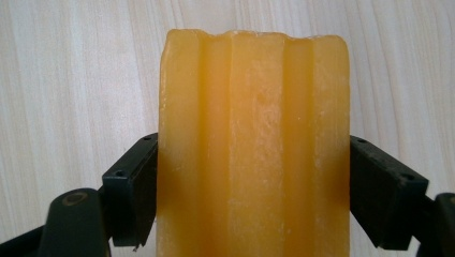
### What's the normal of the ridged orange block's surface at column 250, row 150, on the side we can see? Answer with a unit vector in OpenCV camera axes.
x=-0.02, y=-0.04, z=-1.00

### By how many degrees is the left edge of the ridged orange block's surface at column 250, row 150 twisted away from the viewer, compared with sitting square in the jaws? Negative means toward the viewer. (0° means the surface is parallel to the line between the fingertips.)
2

